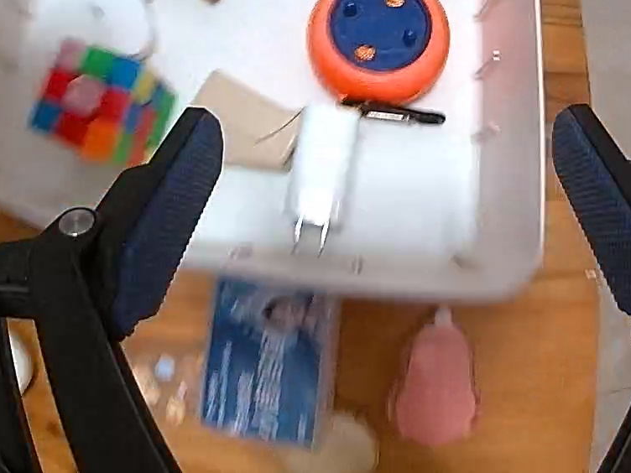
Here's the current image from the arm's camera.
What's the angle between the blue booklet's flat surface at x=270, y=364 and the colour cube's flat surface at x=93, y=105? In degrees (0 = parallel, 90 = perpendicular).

11 degrees

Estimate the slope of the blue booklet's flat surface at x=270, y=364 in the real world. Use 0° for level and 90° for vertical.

12 degrees

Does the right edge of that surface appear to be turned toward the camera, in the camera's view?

yes

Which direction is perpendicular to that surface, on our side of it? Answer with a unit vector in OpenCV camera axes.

x=-0.18, y=-0.18, z=-0.97

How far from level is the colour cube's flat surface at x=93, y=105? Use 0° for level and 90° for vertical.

1 degree

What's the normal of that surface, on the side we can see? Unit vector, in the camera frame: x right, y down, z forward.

x=-0.05, y=-0.03, z=-1.00

